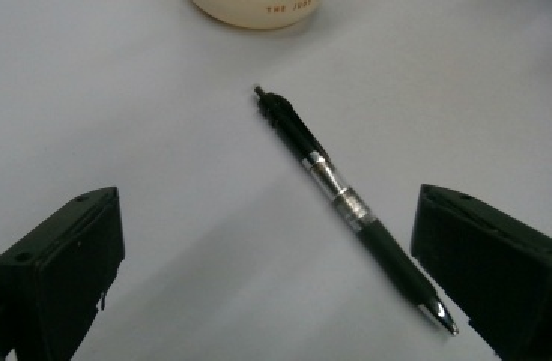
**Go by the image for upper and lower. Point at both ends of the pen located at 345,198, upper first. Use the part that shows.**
257,86 and 453,336

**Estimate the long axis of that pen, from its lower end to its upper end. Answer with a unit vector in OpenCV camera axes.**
[-0.55, -0.78, 0.30]

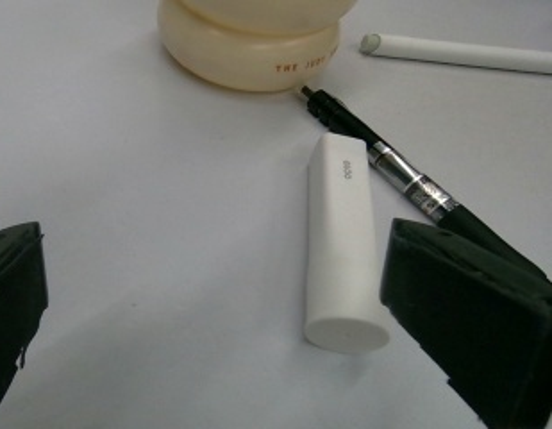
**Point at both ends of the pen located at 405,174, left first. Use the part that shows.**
300,86 and 536,283

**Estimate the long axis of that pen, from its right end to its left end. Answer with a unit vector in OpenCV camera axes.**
[-0.62, -0.71, 0.33]

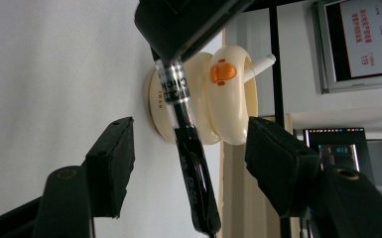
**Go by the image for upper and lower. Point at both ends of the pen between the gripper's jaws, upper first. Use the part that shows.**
164,46 and 211,237

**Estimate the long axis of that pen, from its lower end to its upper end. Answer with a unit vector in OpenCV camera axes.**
[-0.23, -0.97, -0.10]

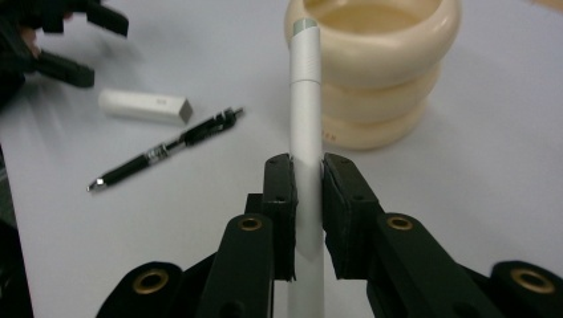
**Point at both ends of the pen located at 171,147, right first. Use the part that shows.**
243,111 and 86,190

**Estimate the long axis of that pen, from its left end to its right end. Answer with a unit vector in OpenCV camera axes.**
[0.87, -0.47, 0.15]

